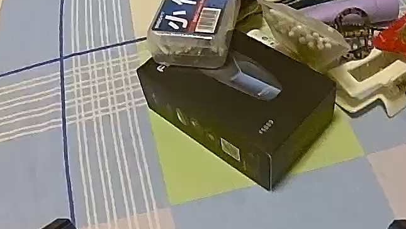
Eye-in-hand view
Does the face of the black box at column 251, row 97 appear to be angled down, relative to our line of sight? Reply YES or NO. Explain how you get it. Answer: Normal (right, down, forward): (-0.11, -0.60, -0.79)
Result: NO
